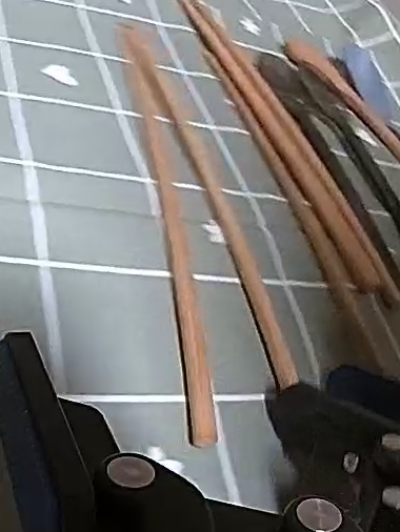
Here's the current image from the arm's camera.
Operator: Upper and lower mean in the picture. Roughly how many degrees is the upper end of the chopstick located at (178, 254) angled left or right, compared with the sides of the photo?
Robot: 11° left
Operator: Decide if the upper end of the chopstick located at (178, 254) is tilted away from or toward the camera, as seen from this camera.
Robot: Away from the camera
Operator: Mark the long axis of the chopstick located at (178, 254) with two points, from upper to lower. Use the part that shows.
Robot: (134, 64) and (205, 446)
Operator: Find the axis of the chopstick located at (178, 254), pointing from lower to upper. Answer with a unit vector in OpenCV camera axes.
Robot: (-0.17, -0.75, 0.64)
